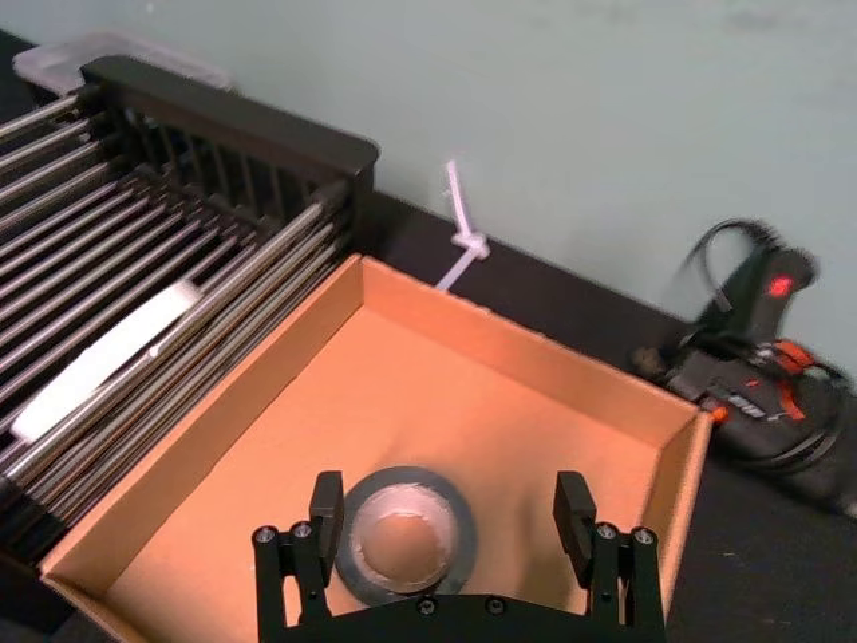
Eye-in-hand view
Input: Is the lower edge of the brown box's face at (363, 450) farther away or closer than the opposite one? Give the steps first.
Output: Normal (right, down, forward): x=0.05, y=-0.66, z=-0.75
Result: Closer.
